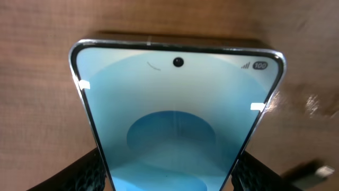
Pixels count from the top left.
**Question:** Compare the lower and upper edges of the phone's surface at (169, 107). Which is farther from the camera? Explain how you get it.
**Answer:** Normal (right, down, forward): (-0.02, 0.57, -0.82)
Result: Lower.

